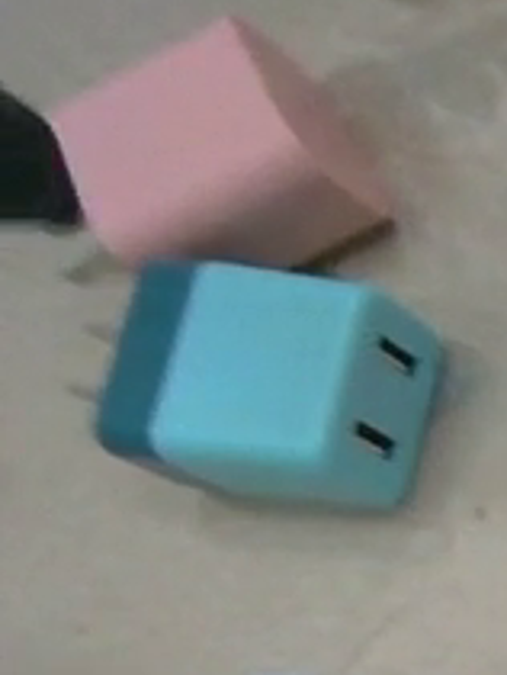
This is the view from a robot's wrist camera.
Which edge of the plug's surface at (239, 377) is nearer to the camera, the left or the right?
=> Right
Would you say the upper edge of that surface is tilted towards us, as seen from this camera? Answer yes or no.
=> No
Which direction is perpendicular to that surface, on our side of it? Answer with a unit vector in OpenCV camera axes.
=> (-0.54, -0.40, -0.74)
